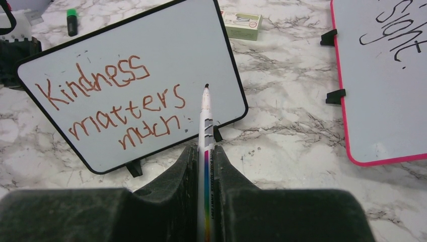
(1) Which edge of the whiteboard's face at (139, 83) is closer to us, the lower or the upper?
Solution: upper
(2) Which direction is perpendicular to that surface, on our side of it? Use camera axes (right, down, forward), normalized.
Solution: [0.17, 0.41, -0.90]
